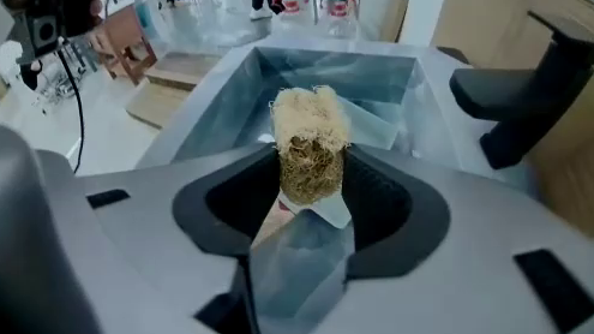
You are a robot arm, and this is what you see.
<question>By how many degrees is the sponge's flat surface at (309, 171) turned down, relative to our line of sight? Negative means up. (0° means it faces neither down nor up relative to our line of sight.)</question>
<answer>34</answer>
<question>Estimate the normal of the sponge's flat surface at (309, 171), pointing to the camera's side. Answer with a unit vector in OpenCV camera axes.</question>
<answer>[-0.05, 0.54, -0.84]</answer>
